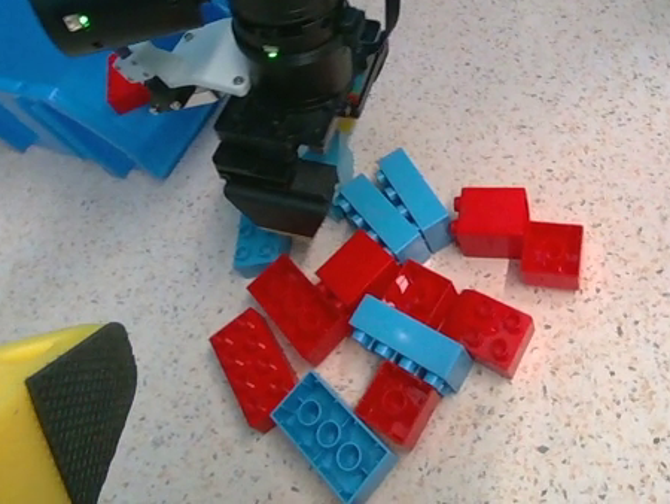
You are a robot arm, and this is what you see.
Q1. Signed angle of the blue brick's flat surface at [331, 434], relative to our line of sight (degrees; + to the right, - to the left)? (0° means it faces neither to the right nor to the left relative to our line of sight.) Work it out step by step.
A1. Normal (right, down, forward): (-0.37, -0.41, -0.83)
Result: -22

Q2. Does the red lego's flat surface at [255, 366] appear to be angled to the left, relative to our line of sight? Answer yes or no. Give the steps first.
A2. Normal (right, down, forward): (-0.36, -0.44, -0.83)
Result: Yes

